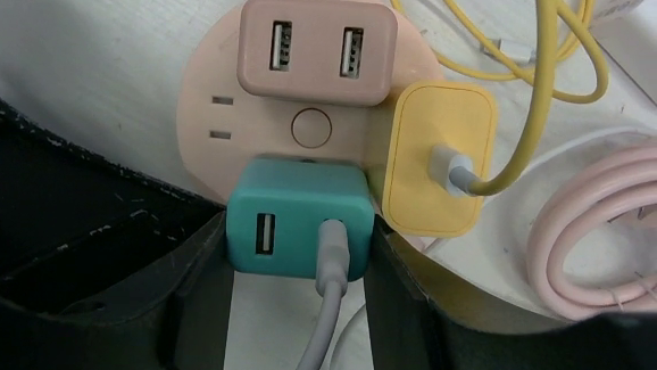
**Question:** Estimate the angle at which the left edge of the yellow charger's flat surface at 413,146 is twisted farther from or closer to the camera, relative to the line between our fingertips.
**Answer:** 2 degrees closer

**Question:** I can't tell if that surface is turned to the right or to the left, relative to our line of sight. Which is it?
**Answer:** right

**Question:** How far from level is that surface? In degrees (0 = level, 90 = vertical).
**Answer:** 2 degrees

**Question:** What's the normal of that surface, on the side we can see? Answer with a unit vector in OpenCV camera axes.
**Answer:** x=0.09, y=0.10, z=-0.99

